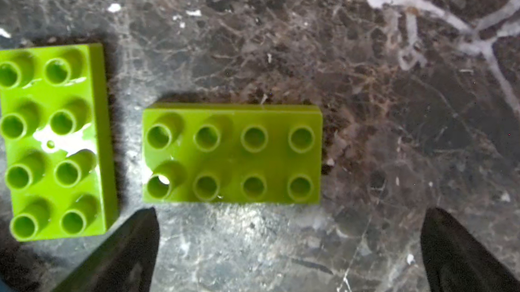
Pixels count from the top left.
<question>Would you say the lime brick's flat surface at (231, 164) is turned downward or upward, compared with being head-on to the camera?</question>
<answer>downward</answer>
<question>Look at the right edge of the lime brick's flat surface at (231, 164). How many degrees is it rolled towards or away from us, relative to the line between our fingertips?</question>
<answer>0 degrees</answer>
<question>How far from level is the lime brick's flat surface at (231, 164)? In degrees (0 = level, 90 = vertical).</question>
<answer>2 degrees</answer>
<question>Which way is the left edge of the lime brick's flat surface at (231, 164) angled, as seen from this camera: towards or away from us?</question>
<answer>away from us</answer>
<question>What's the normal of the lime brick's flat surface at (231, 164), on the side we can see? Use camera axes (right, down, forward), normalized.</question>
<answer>x=-0.08, y=0.32, z=-0.94</answer>
